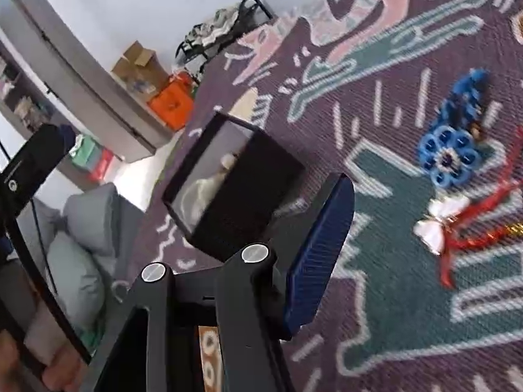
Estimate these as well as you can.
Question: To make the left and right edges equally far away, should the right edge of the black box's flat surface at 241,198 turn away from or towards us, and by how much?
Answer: turn it 26° towards us

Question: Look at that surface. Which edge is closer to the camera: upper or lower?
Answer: upper

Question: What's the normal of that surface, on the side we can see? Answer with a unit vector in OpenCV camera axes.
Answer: x=0.47, y=0.30, z=-0.83

